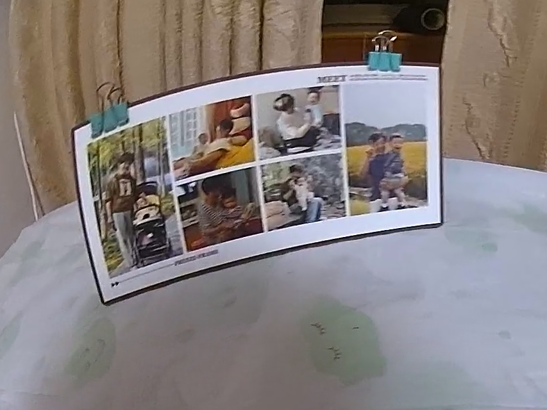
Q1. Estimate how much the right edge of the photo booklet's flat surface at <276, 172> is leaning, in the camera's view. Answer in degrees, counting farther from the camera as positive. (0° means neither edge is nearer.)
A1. 3

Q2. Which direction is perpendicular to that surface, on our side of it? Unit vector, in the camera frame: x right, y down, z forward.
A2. (0.06, 0.09, -0.99)

